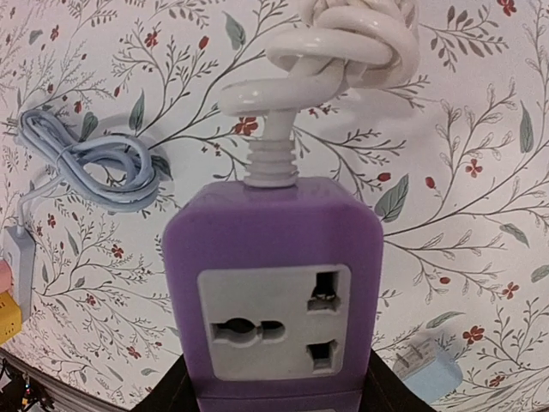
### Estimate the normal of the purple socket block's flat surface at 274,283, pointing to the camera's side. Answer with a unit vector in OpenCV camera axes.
[0.01, 0.21, -0.98]

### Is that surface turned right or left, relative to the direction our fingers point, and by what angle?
1° right.

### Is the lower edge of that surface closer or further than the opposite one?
Further.

